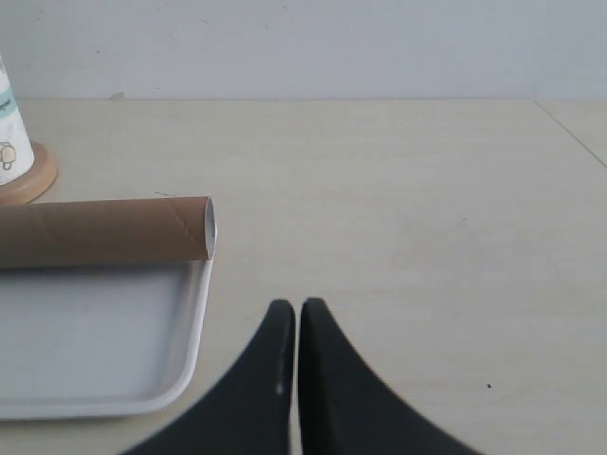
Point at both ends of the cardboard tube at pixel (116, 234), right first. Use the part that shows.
(215, 230) and (0, 237)
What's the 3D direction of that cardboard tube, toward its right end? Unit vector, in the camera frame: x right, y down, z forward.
x=1.00, y=-0.03, z=0.03
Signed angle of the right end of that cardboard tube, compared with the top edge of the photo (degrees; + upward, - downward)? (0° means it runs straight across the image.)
2
